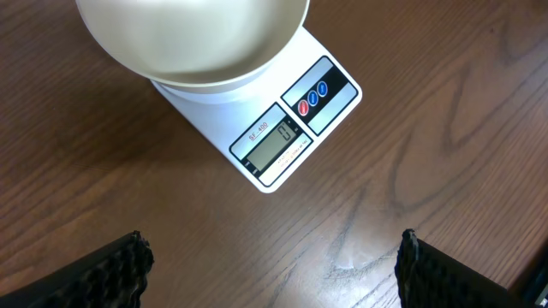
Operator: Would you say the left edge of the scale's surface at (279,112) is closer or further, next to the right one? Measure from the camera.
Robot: closer
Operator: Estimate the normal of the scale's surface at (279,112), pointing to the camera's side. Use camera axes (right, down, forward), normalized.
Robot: [0.17, -0.06, -0.98]
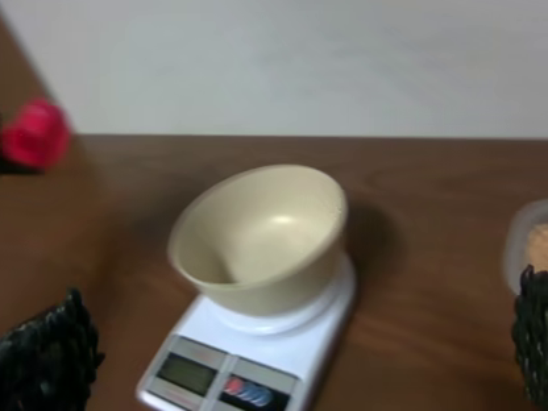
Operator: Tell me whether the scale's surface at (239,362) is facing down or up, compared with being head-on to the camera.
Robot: up
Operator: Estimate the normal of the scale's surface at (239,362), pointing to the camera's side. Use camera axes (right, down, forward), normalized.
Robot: [-0.35, -0.69, -0.64]
